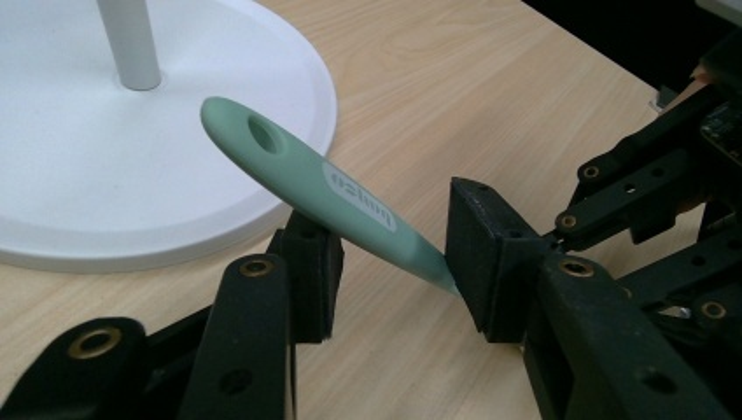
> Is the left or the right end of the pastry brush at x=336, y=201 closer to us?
the left end
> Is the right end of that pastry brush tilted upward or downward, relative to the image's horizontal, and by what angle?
34 degrees downward
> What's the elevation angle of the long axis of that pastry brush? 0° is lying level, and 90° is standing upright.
28 degrees
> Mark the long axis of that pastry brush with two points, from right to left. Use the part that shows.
x=464, y=288 and x=199, y=109
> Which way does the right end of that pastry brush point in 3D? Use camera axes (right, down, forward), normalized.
(0.68, 0.48, 0.56)
